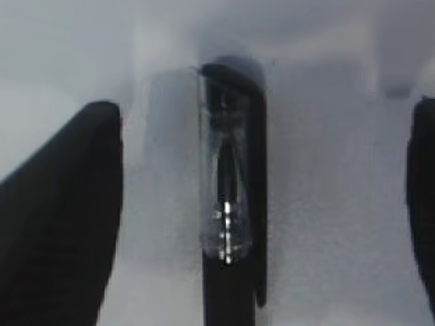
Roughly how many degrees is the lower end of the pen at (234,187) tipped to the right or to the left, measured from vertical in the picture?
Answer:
1 degree right
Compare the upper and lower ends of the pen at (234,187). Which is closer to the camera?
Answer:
Upper
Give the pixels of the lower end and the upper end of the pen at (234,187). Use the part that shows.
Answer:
(235,325) and (232,64)
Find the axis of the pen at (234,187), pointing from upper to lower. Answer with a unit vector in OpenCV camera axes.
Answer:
[0.02, 0.93, 0.37]
